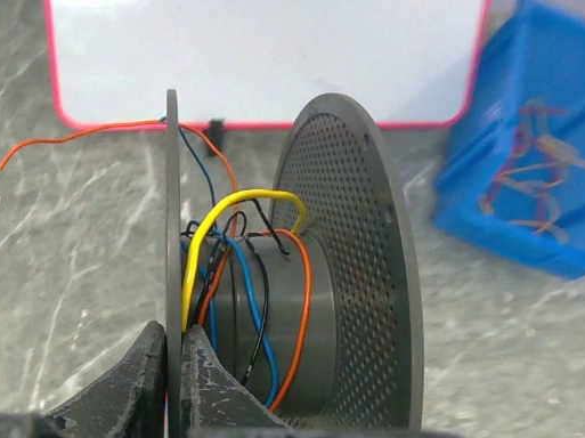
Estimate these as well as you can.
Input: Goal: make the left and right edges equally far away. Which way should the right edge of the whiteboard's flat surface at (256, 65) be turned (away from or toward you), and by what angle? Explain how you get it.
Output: Normal (right, down, forward): (0.30, 0.30, -0.91)
Result: turn it 13° toward me
